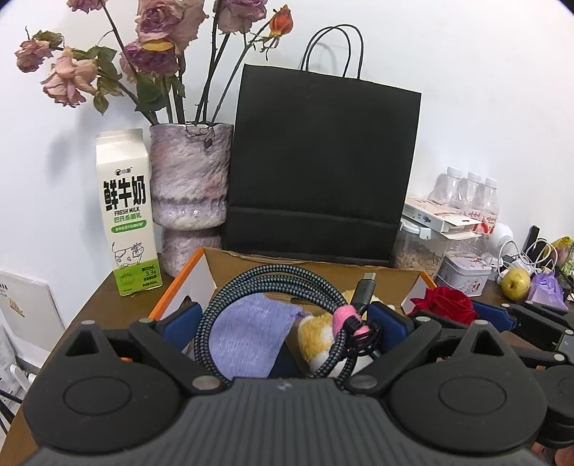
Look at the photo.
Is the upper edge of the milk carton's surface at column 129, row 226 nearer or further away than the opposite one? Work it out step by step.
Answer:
Normal (right, down, forward): (0.63, 0.34, -0.69)
Result: Nearer.
